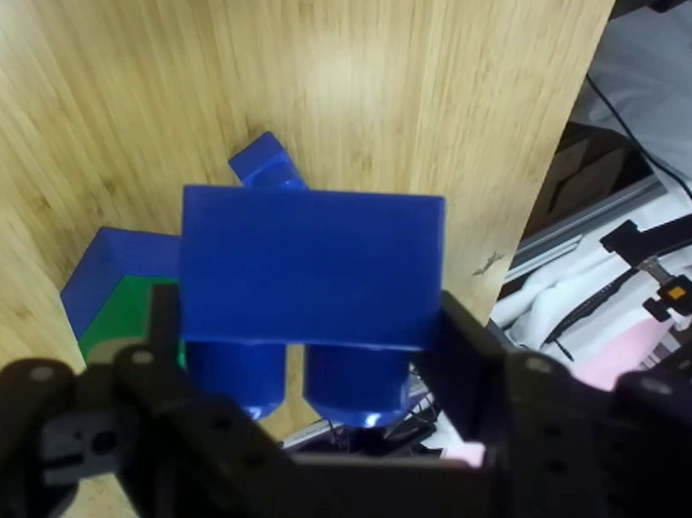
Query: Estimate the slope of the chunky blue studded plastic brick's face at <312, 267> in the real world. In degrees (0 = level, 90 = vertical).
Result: 57°
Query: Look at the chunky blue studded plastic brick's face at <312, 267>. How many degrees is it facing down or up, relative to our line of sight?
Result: 1° up
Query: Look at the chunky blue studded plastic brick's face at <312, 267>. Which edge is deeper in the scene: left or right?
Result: right
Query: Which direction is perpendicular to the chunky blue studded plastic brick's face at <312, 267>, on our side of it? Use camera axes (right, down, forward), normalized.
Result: x=0.25, y=-0.03, z=-0.97
